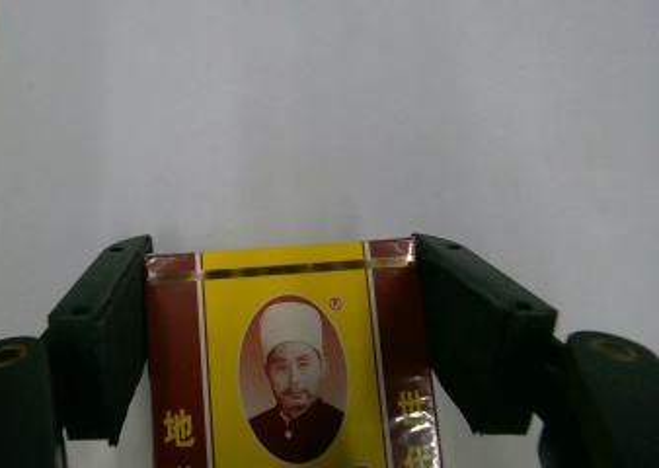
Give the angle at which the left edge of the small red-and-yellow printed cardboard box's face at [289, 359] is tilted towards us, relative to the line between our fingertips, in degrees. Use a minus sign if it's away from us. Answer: 2
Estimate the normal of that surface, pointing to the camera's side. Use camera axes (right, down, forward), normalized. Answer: [0.23, -0.20, -0.95]
